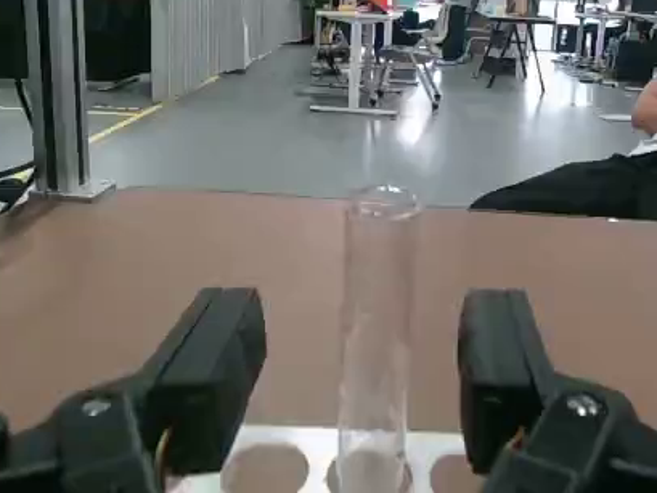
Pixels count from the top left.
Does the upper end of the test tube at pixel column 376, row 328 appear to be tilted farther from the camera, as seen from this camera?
No
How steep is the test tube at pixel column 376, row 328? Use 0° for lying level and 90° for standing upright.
84 degrees
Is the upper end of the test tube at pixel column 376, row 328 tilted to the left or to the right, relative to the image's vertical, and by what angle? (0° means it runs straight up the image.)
2 degrees right
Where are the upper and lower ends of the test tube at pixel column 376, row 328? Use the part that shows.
column 381, row 186 and column 371, row 492
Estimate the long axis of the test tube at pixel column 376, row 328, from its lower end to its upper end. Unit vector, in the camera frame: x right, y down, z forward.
(-0.01, -0.87, -0.49)
